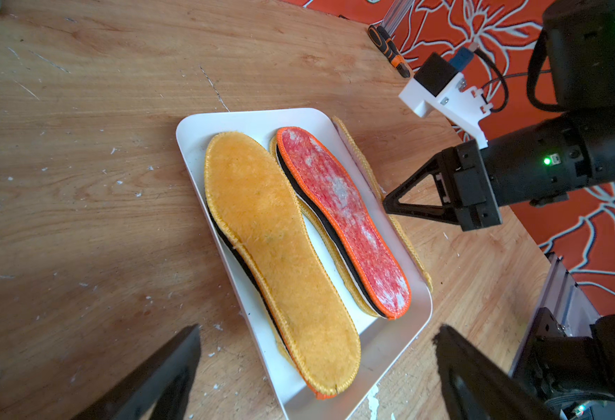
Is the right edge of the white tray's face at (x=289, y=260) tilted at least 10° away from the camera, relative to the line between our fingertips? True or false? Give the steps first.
Normal (right, down, forward): x=0.48, y=-0.46, z=-0.75
Line between the fingertips: x=1.00, y=0.00, z=-0.03
Result: true
